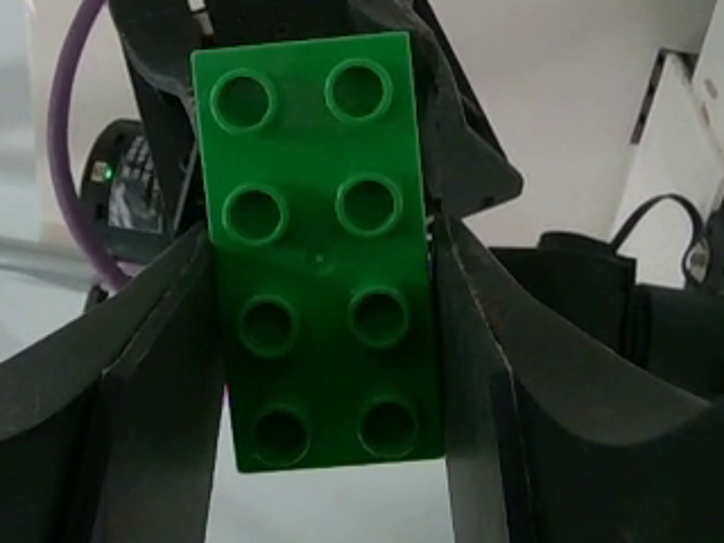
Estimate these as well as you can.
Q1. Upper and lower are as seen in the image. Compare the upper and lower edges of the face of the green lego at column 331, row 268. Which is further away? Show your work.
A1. Normal (right, down, forward): (-0.02, 0.20, -0.98)
Result: Lower

